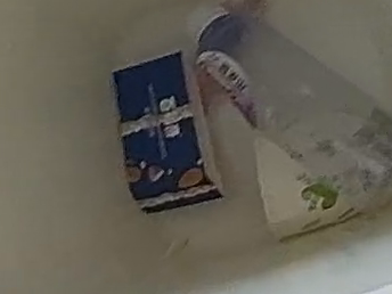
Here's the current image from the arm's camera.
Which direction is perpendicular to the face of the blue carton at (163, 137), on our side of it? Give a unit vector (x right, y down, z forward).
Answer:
x=-0.31, y=-0.05, z=-0.95
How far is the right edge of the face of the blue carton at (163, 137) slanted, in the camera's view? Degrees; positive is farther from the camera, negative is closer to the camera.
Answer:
-21
